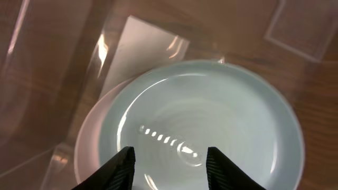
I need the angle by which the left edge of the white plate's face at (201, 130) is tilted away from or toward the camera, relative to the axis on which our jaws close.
3 degrees toward
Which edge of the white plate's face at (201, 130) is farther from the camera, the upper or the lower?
lower
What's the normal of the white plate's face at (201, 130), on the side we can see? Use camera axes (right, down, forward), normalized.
(0.05, 0.16, -0.99)
